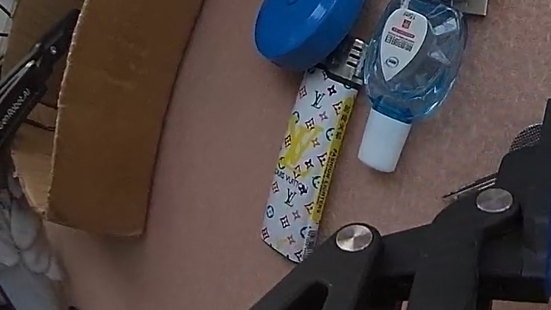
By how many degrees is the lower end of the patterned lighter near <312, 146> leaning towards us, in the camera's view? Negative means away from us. -7
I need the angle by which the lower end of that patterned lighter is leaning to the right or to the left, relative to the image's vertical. 16° to the left
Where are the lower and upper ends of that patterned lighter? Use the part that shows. <284, 258> and <350, 35>
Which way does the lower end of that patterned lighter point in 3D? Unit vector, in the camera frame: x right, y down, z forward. (-0.33, 0.93, 0.16)
